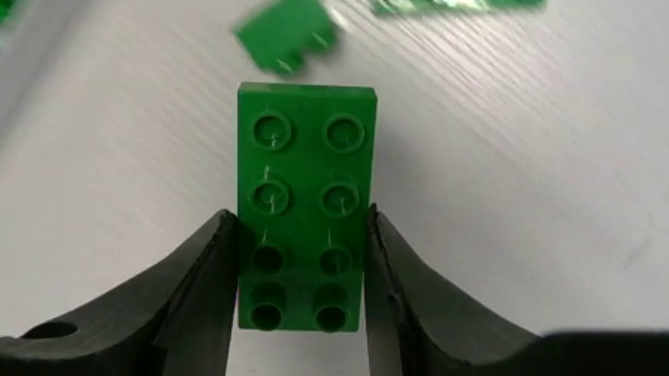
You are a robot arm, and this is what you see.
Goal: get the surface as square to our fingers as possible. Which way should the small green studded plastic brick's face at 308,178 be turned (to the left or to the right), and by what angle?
Turn it to the left by 2°.
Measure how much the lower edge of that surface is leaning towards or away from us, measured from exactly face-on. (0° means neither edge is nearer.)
Away from us by 16°.
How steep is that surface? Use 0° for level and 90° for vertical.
8°.
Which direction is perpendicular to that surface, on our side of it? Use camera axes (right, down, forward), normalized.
x=0.03, y=0.29, z=-0.96
